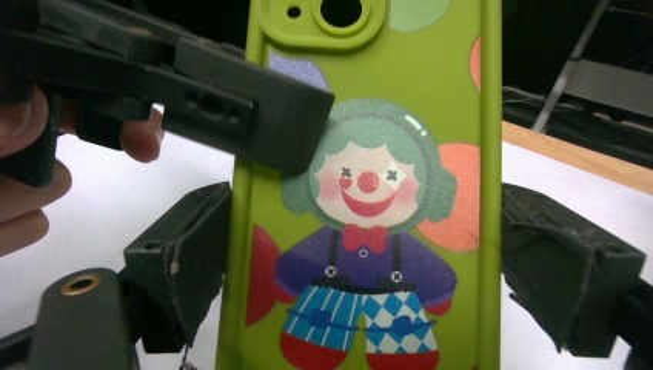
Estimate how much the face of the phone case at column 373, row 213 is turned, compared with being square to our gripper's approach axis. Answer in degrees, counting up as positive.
26

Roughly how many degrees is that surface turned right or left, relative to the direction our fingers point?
7° left

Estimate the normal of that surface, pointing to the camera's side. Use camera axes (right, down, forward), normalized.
x=-0.09, y=-0.15, z=-0.98

